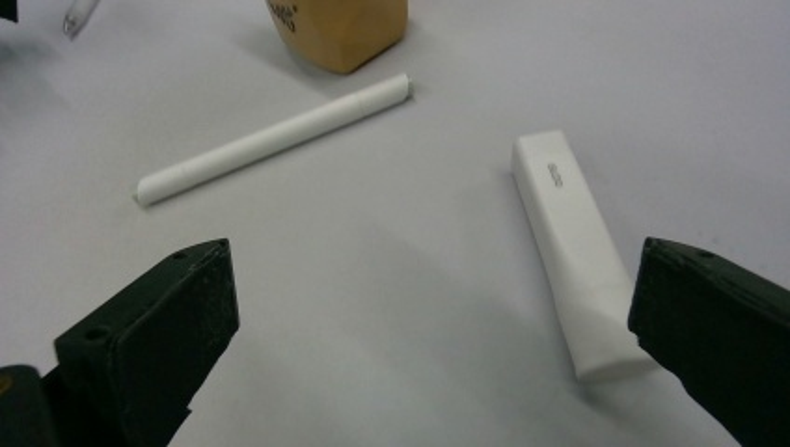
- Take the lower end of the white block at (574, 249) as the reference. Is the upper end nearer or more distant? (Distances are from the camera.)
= more distant
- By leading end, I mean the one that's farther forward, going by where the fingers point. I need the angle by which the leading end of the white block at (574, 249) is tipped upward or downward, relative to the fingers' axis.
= upward by 40°
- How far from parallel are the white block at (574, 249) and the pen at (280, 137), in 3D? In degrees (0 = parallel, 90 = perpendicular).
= 71°
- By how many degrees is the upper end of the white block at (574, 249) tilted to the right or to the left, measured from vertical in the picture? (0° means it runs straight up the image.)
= to the left by 17°
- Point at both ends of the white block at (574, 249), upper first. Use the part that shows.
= (538, 130) and (613, 381)
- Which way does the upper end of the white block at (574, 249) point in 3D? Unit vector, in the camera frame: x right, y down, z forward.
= (-0.02, -0.84, 0.54)
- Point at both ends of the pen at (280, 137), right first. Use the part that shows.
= (412, 84) and (134, 197)
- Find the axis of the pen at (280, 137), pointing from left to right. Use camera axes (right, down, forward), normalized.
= (0.92, -0.39, 0.05)
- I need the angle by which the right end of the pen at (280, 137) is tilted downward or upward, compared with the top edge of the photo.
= upward by 22°
